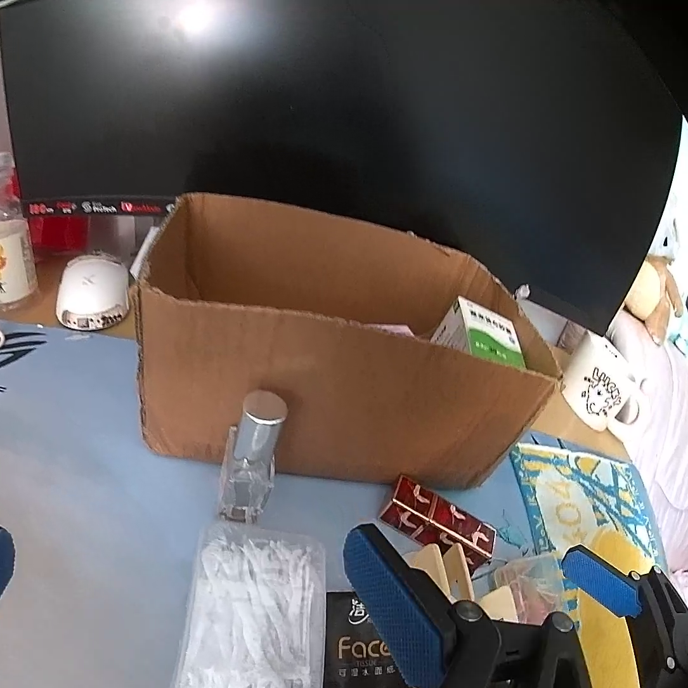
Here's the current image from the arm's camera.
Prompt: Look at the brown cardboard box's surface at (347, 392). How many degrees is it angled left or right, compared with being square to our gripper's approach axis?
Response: Left by 13°.

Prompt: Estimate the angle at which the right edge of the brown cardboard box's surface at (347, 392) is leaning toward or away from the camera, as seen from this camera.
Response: Away by 9°.

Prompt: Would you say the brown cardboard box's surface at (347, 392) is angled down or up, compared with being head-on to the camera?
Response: Down.

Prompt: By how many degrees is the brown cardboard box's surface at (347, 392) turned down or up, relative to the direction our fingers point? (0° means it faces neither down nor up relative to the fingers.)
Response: Down by 34°.

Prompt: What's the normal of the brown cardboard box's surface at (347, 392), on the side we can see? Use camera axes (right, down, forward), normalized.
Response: x=0.12, y=0.62, z=-0.78

